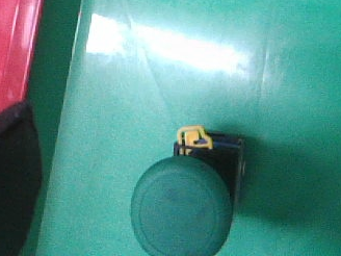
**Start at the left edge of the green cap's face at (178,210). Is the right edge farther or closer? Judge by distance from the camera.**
Closer

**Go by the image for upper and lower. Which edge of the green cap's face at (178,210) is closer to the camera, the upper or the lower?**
The upper edge

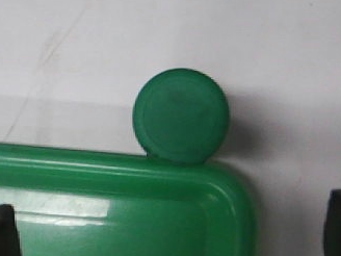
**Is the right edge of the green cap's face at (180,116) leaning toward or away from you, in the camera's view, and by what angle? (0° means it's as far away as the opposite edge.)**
Away from me by 3 degrees

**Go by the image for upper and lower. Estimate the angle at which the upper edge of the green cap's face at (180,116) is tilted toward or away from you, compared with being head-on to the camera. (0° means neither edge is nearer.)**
Away from me by 6 degrees

